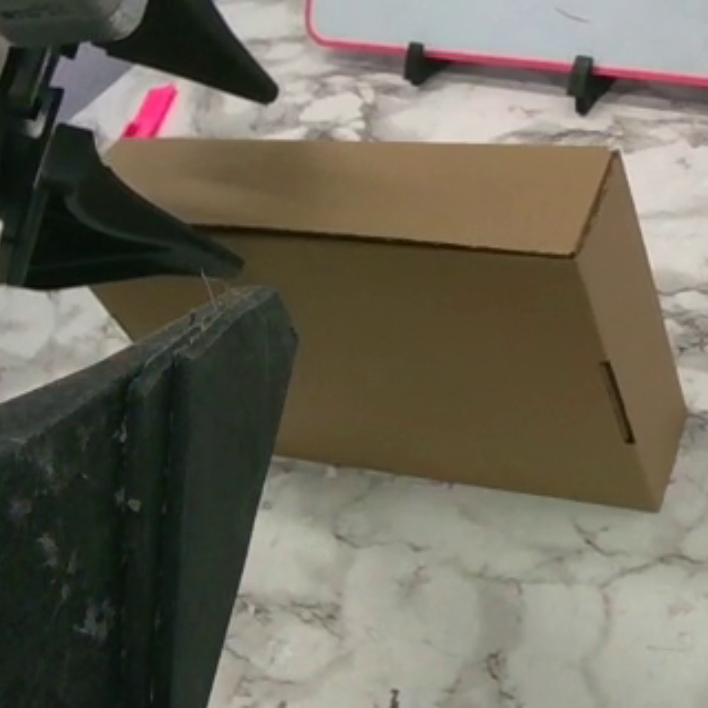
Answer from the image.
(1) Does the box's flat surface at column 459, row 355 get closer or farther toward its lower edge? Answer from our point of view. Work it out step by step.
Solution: Normal (right, down, forward): x=-0.40, y=0.79, z=-0.47
Result: Farther
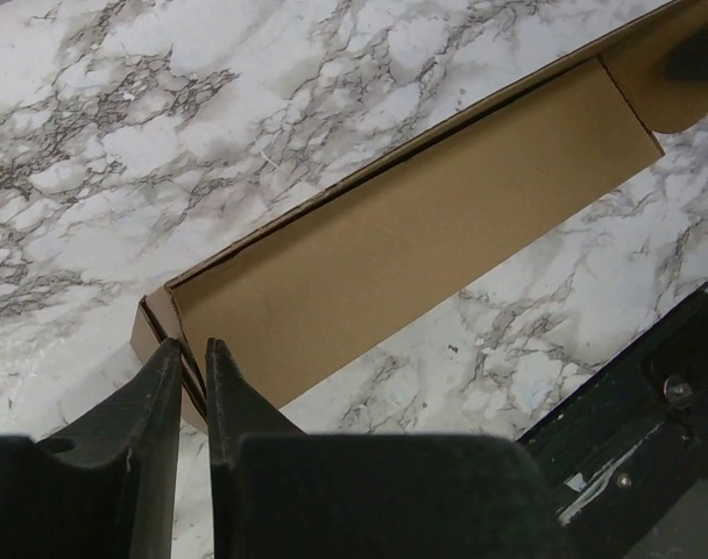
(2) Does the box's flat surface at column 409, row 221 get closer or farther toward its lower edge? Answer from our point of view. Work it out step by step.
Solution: Normal (right, down, forward): x=0.42, y=-0.13, z=-0.90
Result: Closer
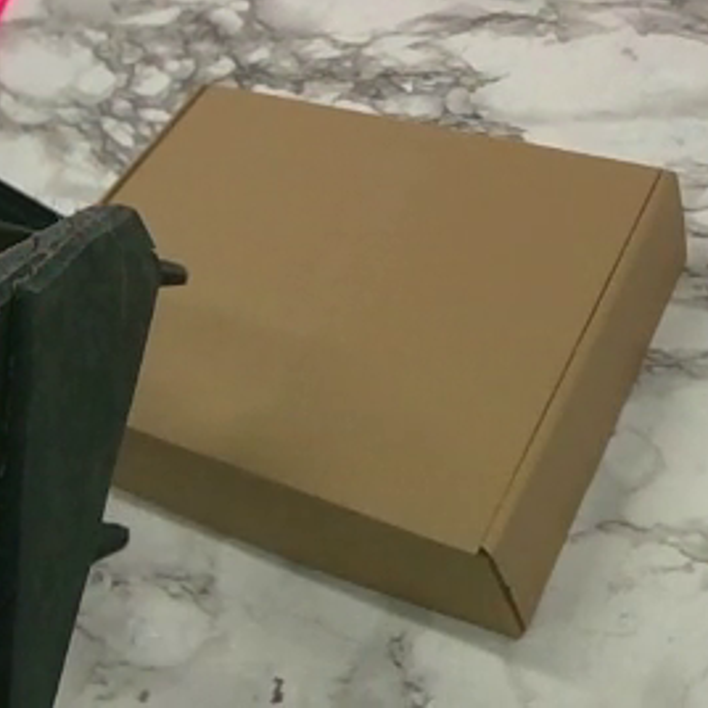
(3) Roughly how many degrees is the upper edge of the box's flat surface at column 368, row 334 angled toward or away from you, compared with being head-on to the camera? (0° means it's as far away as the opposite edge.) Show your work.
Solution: Normal (right, down, forward): x=-0.31, y=-0.56, z=-0.77
Result: Away from me by 37 degrees
